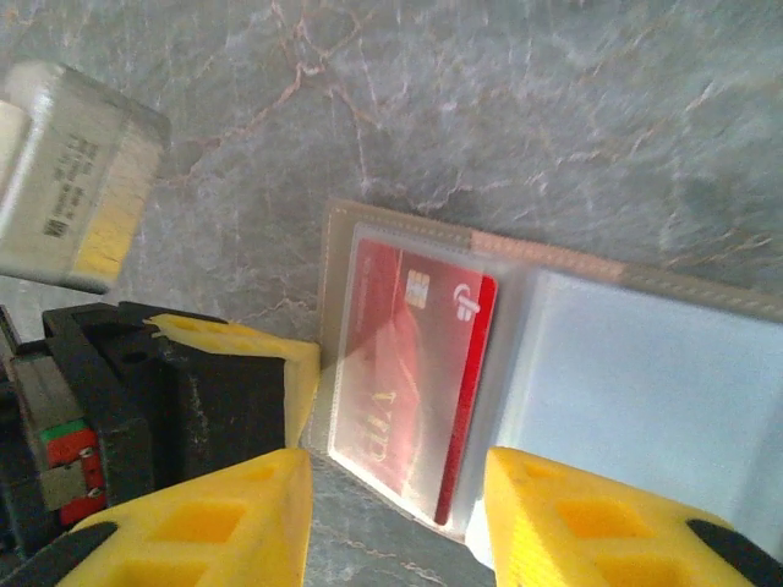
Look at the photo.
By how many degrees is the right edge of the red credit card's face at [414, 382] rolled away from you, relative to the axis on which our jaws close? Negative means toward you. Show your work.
Normal (right, down, forward): (-0.60, 0.13, -0.79)
Line between the fingertips: (1.00, 0.00, -0.01)
Result: -36

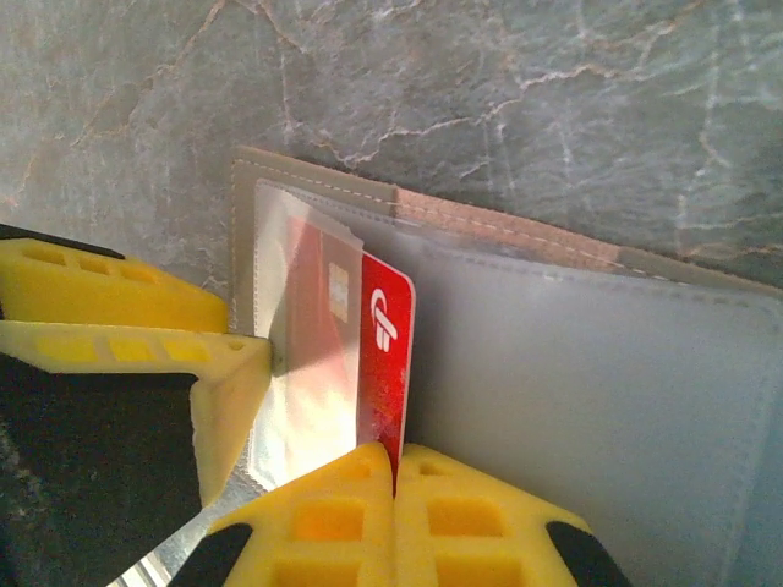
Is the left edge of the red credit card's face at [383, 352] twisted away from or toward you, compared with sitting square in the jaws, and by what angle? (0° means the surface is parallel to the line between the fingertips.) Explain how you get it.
Normal (right, down, forward): (-0.90, 0.04, -0.44)
Line between the fingertips: (1.00, 0.00, -0.01)
Result: Away by 63°

